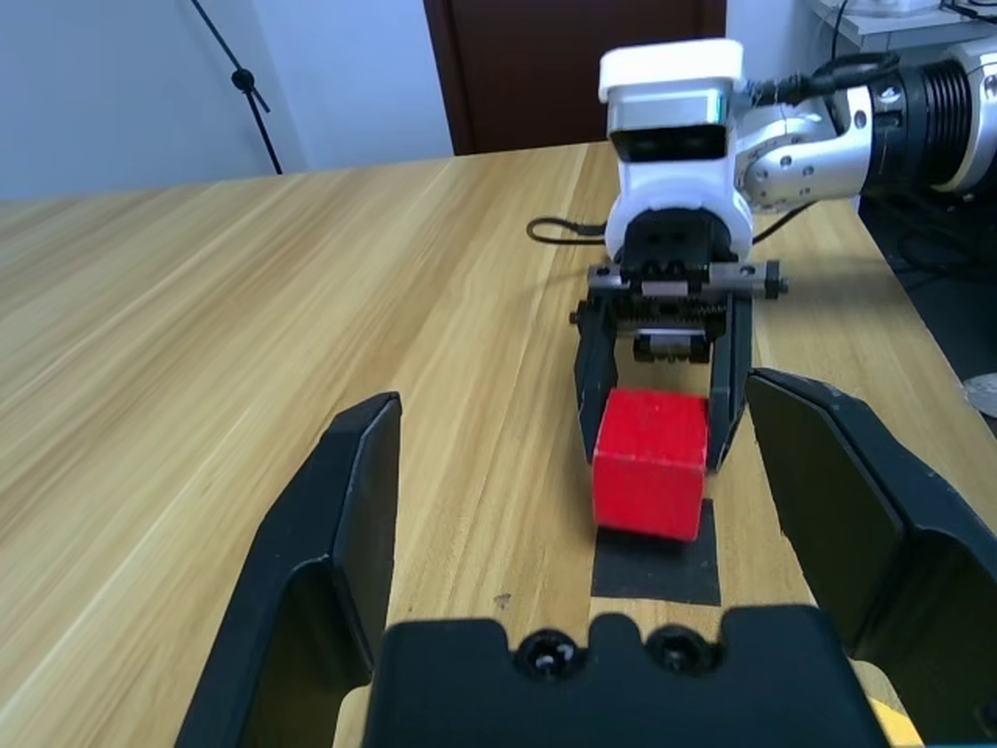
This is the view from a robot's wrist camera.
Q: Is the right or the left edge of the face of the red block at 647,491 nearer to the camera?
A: Right.
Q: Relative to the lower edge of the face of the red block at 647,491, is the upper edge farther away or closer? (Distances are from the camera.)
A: Closer.
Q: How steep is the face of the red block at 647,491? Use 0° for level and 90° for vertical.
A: 84 degrees.
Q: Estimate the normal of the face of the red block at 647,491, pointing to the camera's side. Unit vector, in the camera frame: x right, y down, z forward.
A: (-0.34, 0.51, -0.79)
